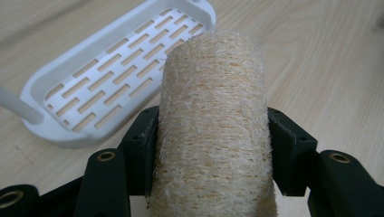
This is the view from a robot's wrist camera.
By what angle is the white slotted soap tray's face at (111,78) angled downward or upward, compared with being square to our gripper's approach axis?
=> 44 degrees upward
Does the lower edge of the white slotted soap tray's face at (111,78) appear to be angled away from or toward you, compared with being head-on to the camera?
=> Toward me
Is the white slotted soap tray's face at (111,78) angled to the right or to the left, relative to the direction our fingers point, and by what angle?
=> 6 degrees to the right
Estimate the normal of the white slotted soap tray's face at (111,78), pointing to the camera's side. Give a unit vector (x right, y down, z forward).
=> [0.08, -0.43, -0.90]
